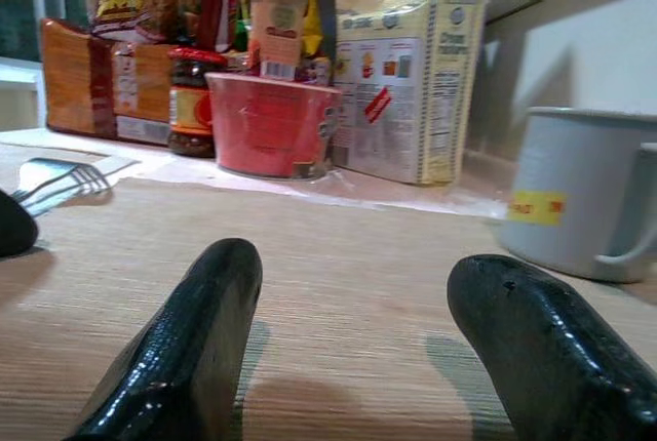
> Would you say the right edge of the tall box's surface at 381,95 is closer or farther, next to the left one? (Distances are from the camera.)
Closer
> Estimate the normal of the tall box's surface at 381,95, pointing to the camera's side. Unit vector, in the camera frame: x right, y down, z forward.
(-0.75, 0.22, -0.62)
